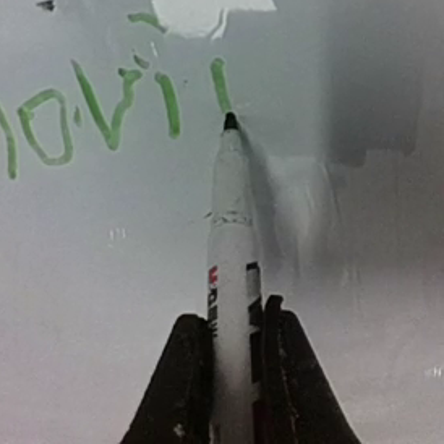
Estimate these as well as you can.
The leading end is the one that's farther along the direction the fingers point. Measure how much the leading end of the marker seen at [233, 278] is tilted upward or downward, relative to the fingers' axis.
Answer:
Down by 4 degrees
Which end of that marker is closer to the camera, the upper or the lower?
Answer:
Lower
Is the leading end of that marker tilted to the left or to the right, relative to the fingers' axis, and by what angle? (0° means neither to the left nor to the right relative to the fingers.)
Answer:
Left by 1 degree
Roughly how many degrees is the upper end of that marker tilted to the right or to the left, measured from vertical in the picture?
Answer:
Left by 1 degree
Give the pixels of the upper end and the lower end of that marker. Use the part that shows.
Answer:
[230, 112] and [237, 443]
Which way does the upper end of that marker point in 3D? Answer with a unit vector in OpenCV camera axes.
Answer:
x=0.00, y=-0.64, z=0.77
